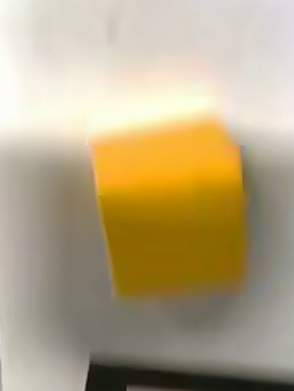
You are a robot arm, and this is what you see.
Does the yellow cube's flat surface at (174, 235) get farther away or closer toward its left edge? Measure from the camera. closer
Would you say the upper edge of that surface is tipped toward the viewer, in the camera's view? yes
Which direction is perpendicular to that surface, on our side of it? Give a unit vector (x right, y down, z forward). (0.14, 0.45, -0.88)
